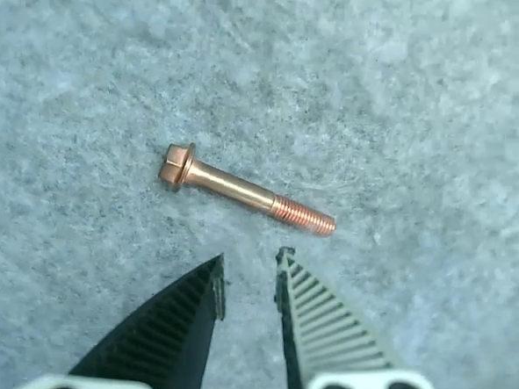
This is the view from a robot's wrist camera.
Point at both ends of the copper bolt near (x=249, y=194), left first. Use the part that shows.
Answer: (x=164, y=158) and (x=334, y=230)
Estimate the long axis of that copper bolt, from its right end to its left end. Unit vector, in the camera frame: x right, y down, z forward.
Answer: (-0.87, -0.38, -0.31)
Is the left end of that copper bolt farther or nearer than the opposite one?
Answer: Nearer
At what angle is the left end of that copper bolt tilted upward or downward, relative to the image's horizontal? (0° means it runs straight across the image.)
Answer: Upward by 23 degrees
